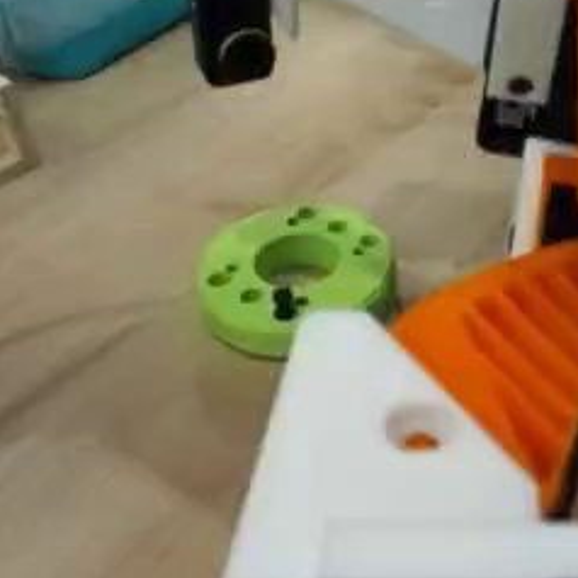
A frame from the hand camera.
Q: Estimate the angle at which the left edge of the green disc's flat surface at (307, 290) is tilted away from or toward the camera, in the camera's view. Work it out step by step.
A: Normal (right, down, forward): (-0.12, -0.73, -0.67)
Result: Away by 9°.
